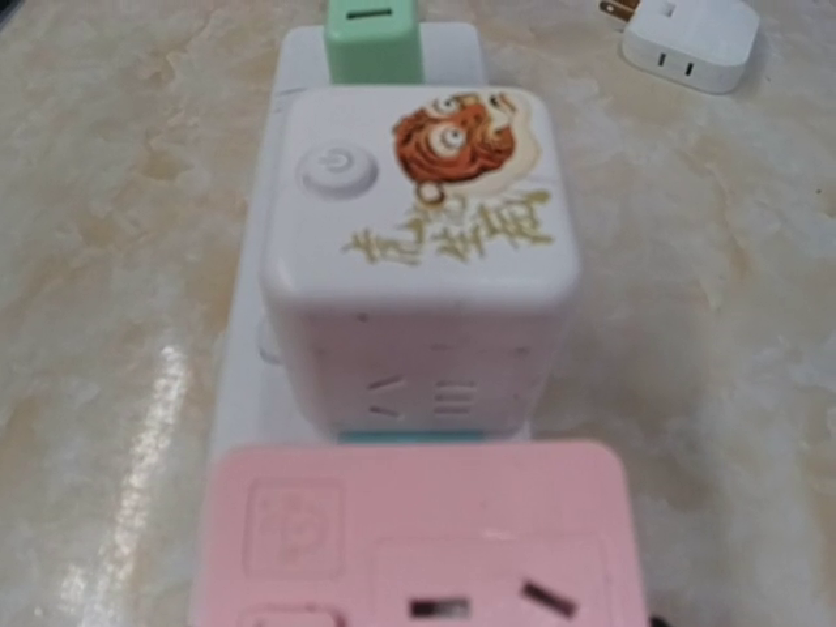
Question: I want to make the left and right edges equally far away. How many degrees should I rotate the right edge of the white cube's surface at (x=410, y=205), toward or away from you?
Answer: 0 deg.

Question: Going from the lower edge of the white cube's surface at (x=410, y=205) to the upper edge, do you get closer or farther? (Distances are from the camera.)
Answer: Farther.

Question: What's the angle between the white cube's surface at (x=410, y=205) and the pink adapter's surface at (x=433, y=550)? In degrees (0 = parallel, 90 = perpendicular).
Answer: 0 deg.

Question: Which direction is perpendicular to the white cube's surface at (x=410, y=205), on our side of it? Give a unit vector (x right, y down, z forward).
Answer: (0.01, -0.55, -0.84)

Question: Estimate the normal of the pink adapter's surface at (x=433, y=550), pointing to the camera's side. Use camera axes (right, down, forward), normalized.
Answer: (0.01, -0.55, -0.83)

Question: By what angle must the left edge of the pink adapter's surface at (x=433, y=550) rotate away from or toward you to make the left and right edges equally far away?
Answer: Turn it 2 deg away from me.

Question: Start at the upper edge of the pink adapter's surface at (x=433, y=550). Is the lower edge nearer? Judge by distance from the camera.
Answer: Yep.

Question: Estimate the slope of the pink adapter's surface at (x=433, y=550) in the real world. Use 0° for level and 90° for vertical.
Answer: 2 deg.

